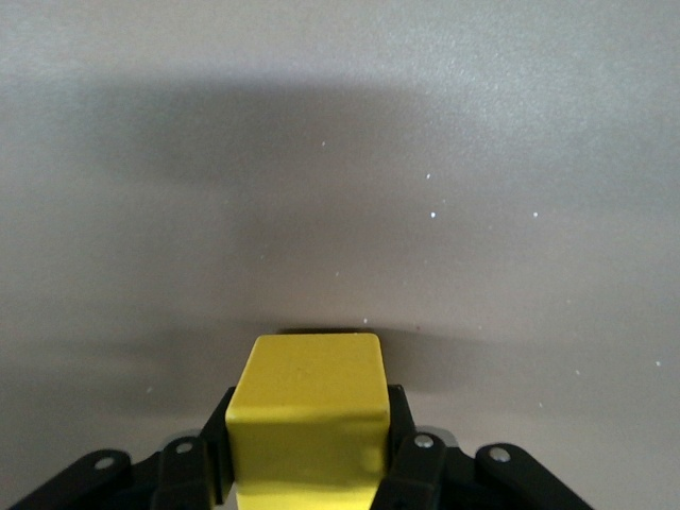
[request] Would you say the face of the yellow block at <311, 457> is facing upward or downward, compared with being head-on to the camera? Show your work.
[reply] Normal (right, down, forward): x=-0.02, y=0.25, z=-0.97
Result: down
